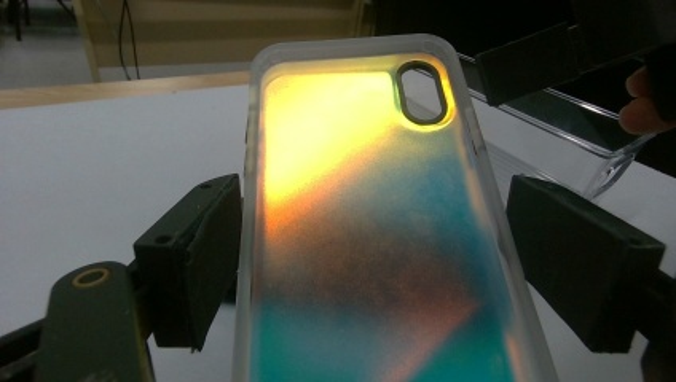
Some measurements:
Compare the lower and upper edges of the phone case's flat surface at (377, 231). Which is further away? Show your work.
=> Normal (right, down, forward): [-0.04, -0.44, -0.90]
Result: Upper.
